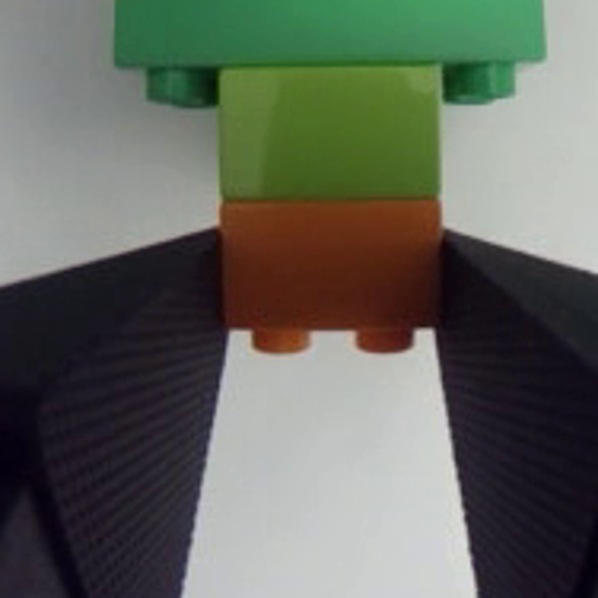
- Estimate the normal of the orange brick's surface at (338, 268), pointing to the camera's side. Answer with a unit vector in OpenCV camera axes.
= [-0.08, 0.30, -0.95]
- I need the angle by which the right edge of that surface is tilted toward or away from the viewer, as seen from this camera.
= toward the viewer by 2 degrees
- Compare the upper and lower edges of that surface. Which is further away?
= the lower edge
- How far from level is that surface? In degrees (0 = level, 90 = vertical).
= 8 degrees
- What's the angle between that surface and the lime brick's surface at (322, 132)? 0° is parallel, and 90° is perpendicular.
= 4 degrees
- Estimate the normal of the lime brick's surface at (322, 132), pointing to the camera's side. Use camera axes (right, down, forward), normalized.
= [-0.08, 0.23, -0.97]
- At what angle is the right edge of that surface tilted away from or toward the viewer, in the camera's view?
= toward the viewer by 3 degrees
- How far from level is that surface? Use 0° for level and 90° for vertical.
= 5 degrees
